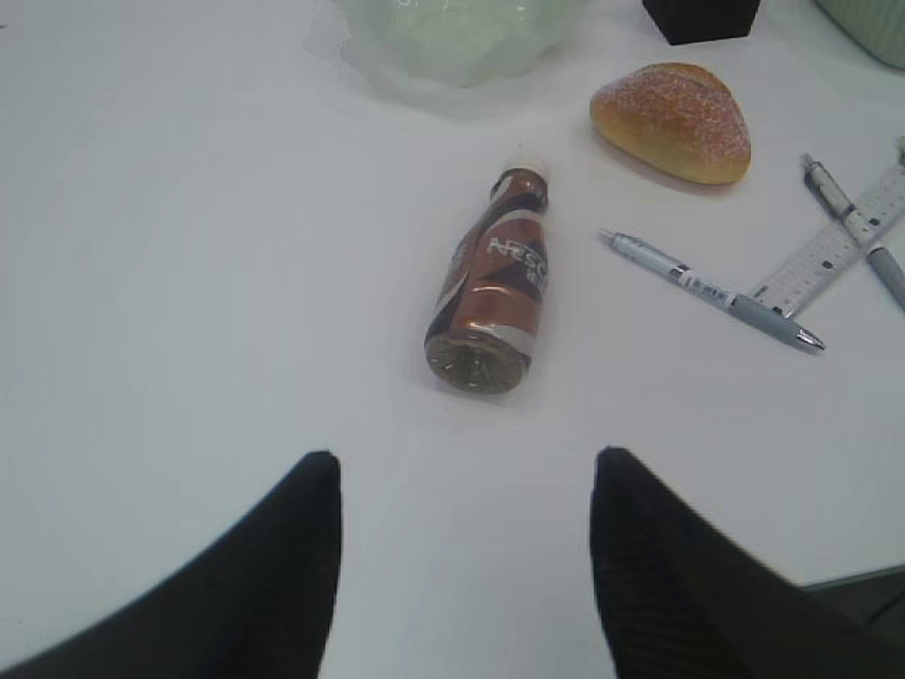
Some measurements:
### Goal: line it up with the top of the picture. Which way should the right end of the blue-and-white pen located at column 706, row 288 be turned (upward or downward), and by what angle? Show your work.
Ends: right column 823, row 351; left column 600, row 232
Result: Turn it 28 degrees up.

